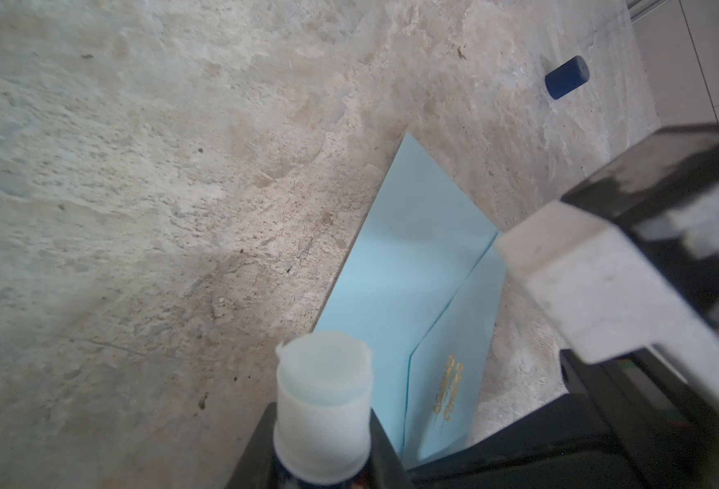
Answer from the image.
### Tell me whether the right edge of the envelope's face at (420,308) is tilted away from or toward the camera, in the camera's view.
Away from the camera

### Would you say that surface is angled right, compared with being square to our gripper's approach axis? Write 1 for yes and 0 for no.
1

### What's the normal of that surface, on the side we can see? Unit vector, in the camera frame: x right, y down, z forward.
(0.58, -0.22, -0.79)

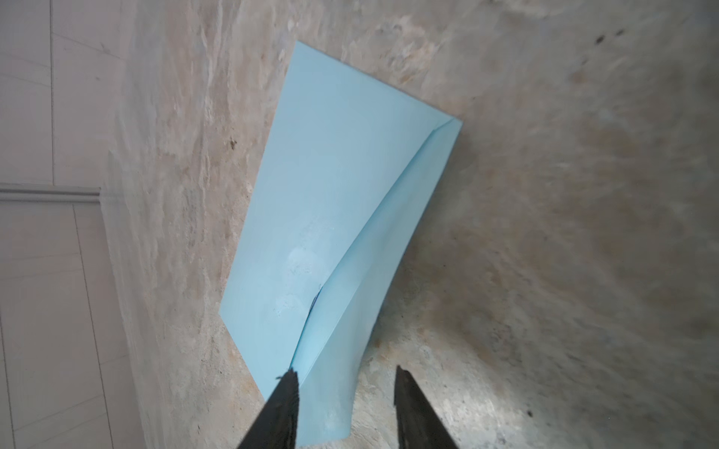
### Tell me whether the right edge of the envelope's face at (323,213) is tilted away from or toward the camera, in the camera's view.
Toward the camera

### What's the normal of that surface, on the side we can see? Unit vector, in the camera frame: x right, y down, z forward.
(-0.60, 0.01, -0.80)

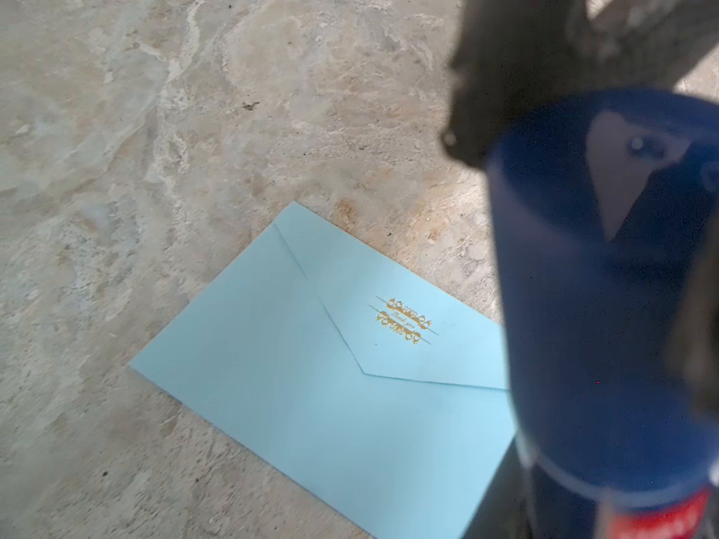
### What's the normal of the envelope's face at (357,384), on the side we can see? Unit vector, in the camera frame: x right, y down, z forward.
(-0.29, -0.37, -0.88)

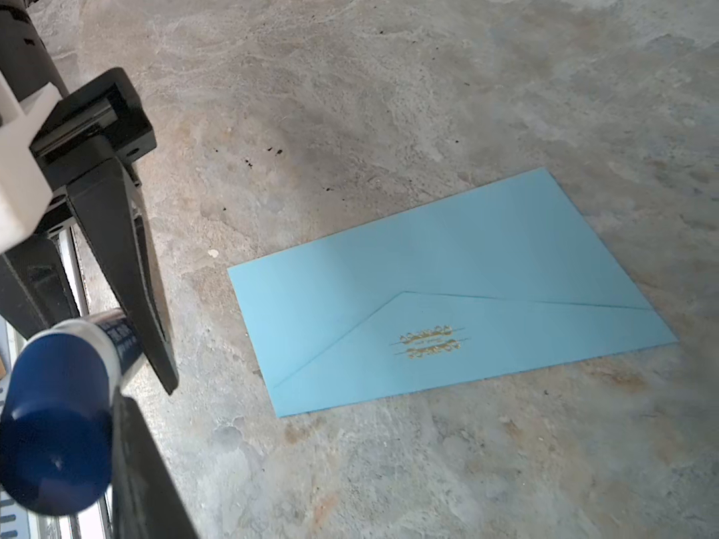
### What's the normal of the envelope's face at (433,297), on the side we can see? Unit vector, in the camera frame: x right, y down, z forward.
(0.04, -0.23, -0.97)

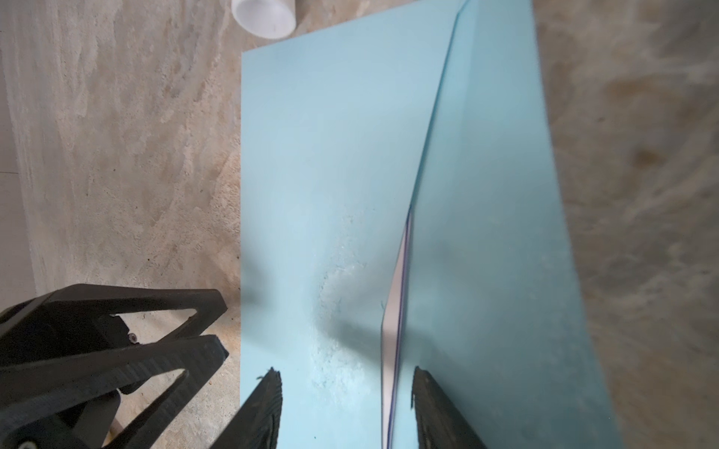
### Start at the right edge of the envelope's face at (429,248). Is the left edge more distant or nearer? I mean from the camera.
More distant

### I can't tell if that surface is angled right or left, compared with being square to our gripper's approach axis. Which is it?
Left

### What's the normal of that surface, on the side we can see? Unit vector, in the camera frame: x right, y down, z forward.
(-0.45, 0.06, -0.89)

